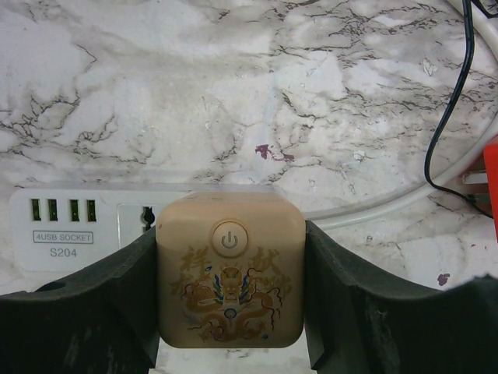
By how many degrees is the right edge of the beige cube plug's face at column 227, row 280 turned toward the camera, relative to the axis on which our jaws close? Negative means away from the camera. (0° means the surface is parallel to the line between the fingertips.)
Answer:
-3
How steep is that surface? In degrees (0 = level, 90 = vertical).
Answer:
9 deg
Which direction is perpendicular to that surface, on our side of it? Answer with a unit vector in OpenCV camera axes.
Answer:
(0.04, -0.01, -1.00)
